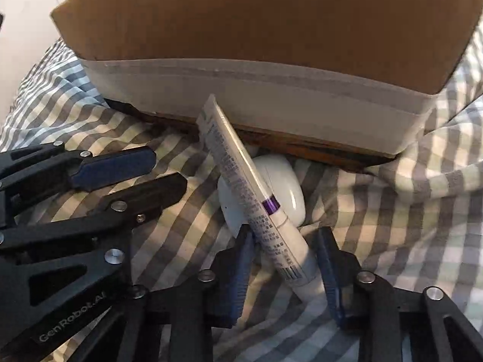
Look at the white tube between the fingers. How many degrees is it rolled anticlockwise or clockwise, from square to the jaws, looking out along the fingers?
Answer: 31 degrees anticlockwise
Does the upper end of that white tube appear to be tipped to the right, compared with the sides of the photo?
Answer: Nope
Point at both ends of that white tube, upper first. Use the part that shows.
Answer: (x=200, y=100) and (x=317, y=296)
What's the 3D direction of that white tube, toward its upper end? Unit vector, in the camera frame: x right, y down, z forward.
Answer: (-0.51, -0.86, 0.01)
